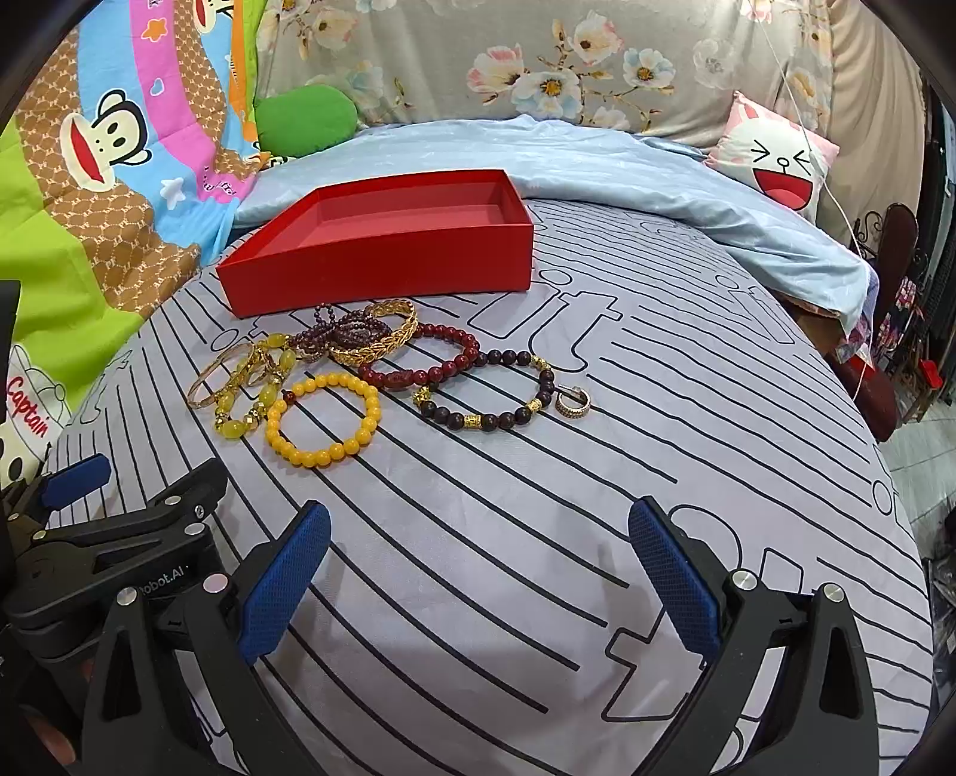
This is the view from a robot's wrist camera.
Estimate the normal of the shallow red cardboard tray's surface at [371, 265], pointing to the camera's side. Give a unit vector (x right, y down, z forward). x=0.03, y=0.72, z=-0.69
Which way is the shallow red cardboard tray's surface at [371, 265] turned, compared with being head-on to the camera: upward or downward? downward
